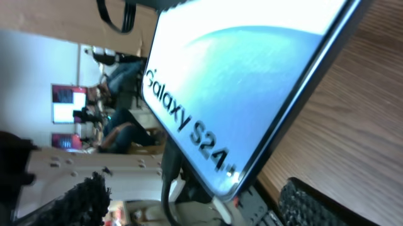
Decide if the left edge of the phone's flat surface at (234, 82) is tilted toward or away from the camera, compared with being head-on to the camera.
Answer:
away
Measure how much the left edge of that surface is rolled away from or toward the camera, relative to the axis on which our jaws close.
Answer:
away by 49 deg
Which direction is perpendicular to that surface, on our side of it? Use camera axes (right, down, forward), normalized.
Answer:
[-0.75, 0.06, -0.66]
